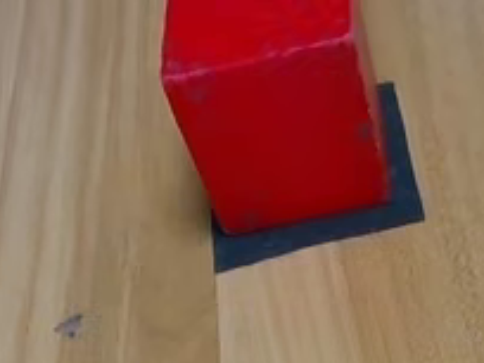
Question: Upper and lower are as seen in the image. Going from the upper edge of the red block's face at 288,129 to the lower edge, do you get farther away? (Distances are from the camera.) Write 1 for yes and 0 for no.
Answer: 1

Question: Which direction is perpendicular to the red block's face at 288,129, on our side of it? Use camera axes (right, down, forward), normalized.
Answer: [-0.03, 0.60, -0.80]

